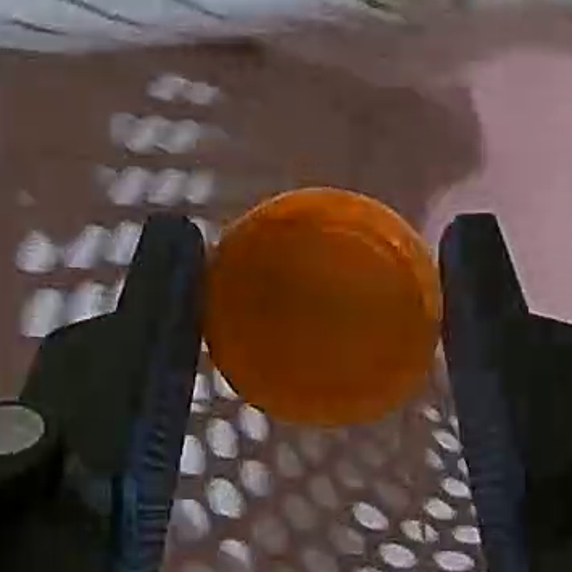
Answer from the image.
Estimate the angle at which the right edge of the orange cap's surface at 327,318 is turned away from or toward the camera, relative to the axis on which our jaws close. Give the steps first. Normal (right, down, forward): (-0.12, 0.23, -0.97)
Line between the fingertips: (1.00, 0.01, -0.03)
Result: 5° toward the camera.
